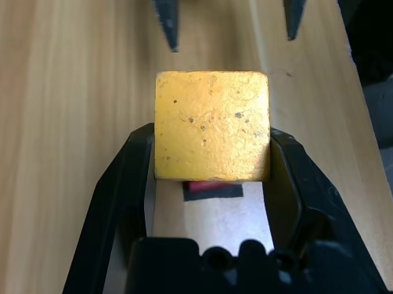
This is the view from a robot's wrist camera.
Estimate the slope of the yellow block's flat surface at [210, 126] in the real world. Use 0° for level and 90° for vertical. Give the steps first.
Normal (right, down, forward): (0.04, -0.07, -1.00)
Up: (0.03, -0.26, -0.97)
Result: 11°.
